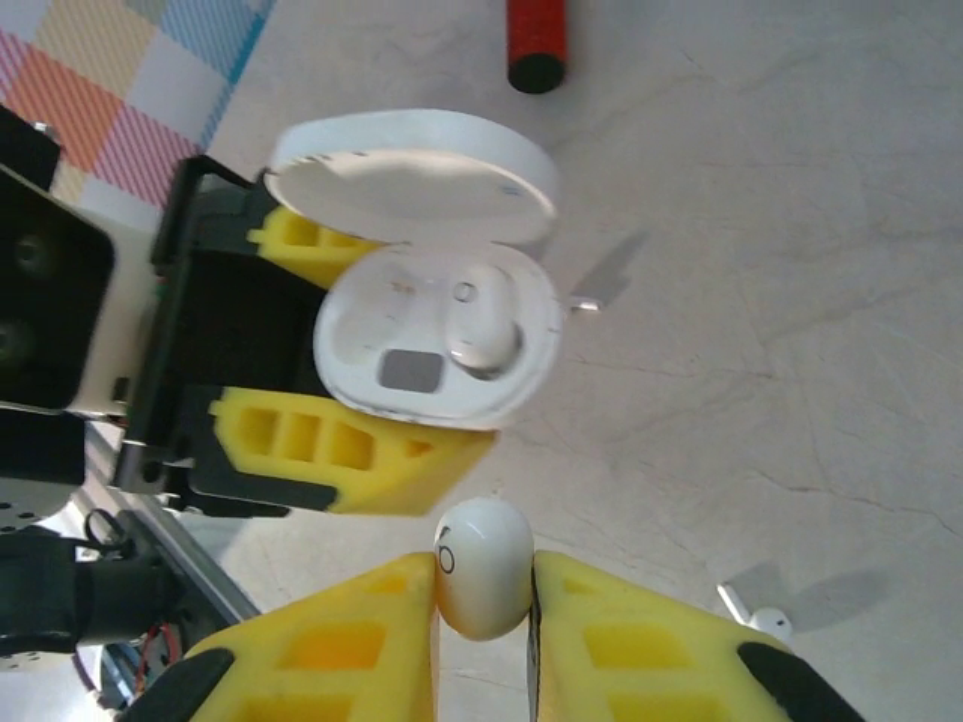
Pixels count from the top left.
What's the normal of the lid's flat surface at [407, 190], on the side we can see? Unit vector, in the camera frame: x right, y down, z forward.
(-0.17, 0.97, -0.18)
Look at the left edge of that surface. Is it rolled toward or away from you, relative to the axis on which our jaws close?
away
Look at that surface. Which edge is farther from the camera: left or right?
left
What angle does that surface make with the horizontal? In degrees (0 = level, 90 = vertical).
89°
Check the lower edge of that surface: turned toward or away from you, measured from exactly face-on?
away
